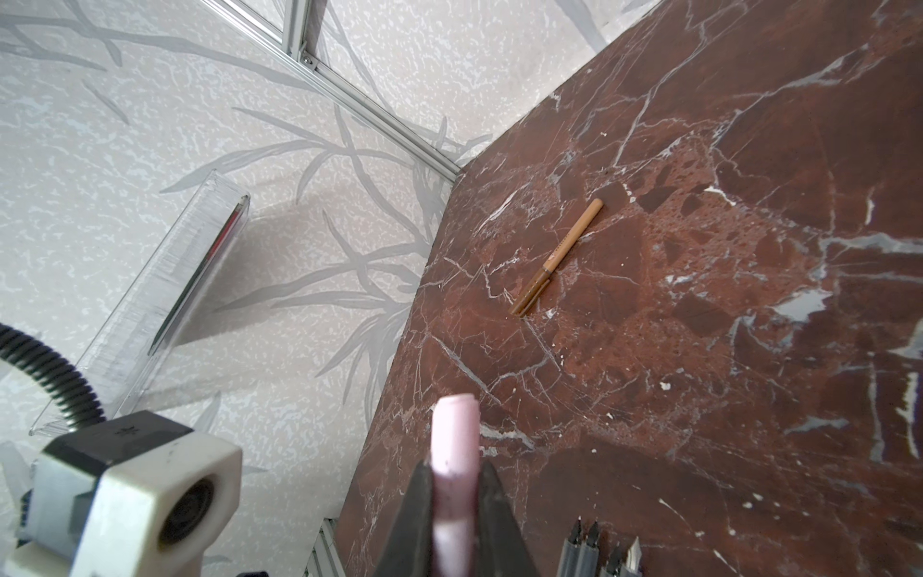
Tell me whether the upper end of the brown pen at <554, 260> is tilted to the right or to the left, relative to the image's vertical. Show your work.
Ends: upper <599, 199>; lower <514, 316>
Result: to the right

